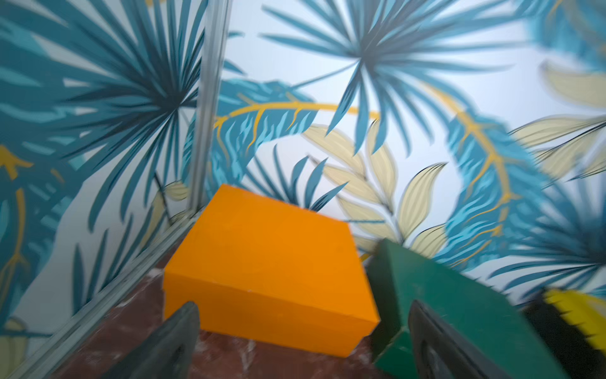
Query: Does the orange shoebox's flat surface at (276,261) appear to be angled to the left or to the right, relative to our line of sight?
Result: right
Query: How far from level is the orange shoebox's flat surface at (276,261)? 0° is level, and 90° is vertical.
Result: 0 degrees
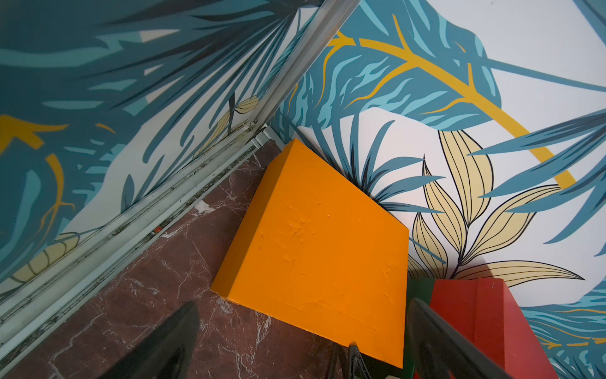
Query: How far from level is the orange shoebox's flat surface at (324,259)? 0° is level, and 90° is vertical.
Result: 1 degree
